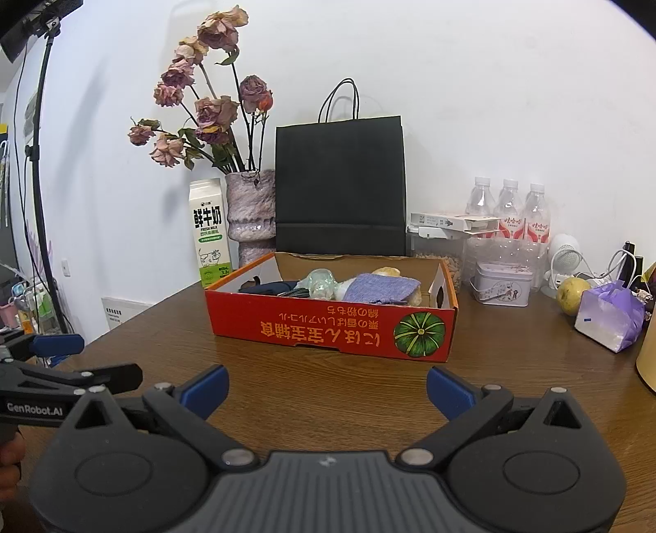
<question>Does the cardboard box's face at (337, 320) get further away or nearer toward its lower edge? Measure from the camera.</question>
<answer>Further away.</answer>
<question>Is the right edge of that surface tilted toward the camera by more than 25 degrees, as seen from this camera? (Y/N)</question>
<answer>N</answer>
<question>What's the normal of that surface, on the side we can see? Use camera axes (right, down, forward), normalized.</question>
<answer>(-0.28, 0.31, -0.91)</answer>
